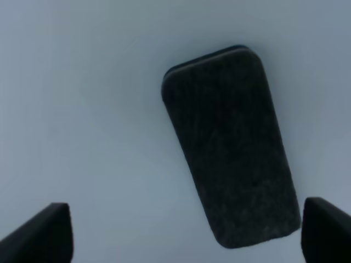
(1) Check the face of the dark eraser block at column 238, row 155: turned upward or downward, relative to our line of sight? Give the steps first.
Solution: Normal (right, down, forward): (-0.03, 0.31, -0.95)
Result: Down
